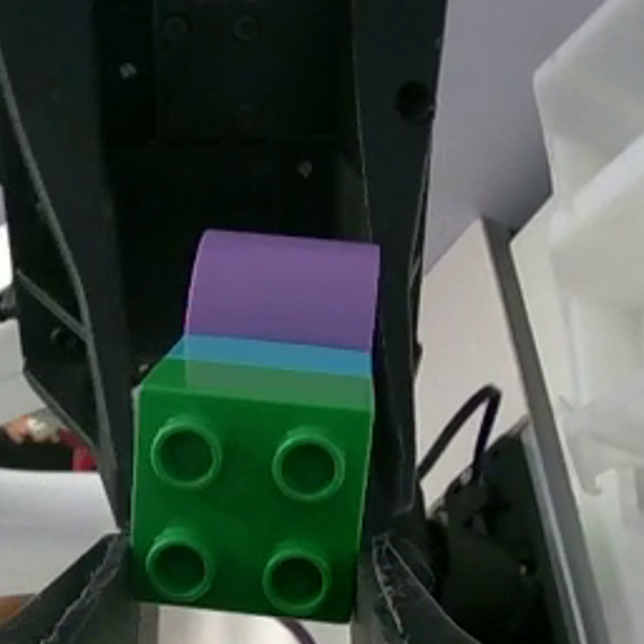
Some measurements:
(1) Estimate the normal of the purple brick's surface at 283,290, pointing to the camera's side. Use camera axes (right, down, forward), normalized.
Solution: (0.04, -0.45, -0.89)
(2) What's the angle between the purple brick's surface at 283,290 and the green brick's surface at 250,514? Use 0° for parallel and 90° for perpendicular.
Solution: 37 degrees
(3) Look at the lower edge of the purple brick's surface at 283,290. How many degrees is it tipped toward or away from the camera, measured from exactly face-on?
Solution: toward the camera by 28 degrees
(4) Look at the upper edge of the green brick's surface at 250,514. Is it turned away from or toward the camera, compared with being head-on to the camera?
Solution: toward the camera
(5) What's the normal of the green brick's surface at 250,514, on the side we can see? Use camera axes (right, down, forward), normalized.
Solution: (0.04, 0.18, -0.98)
